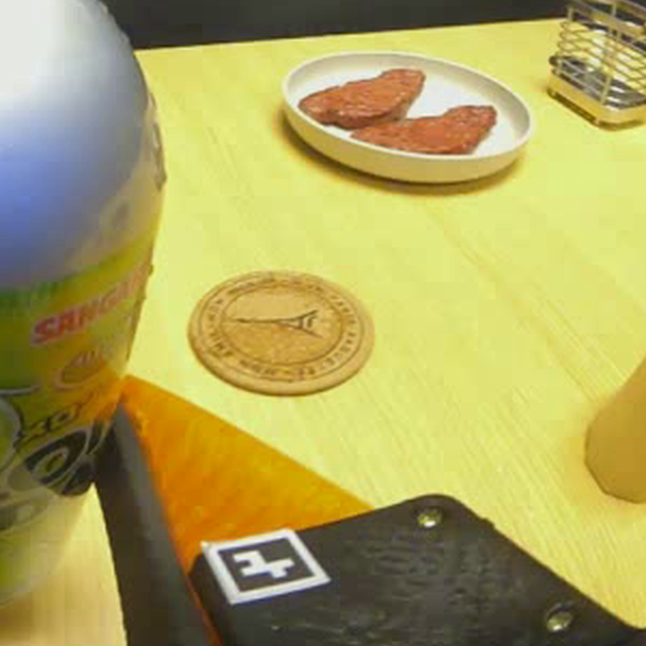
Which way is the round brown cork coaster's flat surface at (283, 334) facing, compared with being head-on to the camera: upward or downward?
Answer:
Upward.
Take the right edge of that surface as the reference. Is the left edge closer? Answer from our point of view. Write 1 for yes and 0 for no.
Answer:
1
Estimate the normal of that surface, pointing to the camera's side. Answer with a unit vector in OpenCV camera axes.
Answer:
(0.19, -0.69, -0.70)
